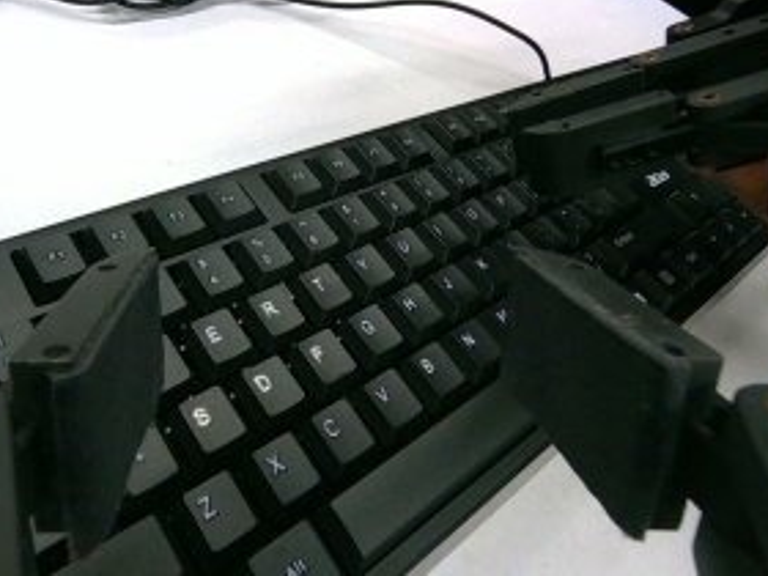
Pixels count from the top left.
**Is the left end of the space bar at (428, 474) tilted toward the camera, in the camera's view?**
Yes.

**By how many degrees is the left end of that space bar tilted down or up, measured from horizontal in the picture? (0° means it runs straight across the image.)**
Down by 38 degrees.

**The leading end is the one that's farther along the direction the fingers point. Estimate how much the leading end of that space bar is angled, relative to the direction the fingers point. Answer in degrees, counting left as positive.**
-52

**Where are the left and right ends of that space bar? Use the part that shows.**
(336, 546) and (519, 403)

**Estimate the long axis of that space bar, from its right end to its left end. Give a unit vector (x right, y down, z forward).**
x=-0.69, y=0.34, z=-0.64

